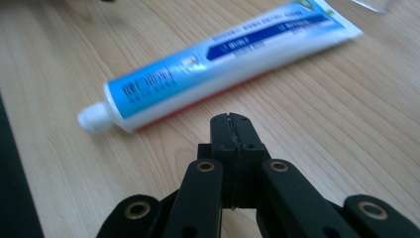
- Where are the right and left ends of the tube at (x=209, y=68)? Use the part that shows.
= (x=355, y=4) and (x=80, y=125)
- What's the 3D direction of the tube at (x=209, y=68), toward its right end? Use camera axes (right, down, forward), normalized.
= [0.88, -0.43, 0.19]
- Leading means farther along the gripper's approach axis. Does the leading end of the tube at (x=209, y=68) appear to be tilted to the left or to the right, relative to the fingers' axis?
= Right
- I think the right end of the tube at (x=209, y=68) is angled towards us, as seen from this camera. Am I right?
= Nope
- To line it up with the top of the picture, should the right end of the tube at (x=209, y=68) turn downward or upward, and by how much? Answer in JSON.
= {"turn": "down", "degrees": 24}
